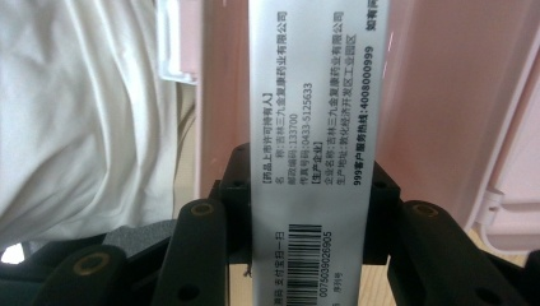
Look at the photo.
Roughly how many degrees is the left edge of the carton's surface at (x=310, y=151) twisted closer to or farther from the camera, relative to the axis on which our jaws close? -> 2° farther
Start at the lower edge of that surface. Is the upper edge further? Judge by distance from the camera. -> no
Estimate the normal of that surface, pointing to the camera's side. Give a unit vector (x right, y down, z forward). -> (-0.03, 0.30, -0.95)
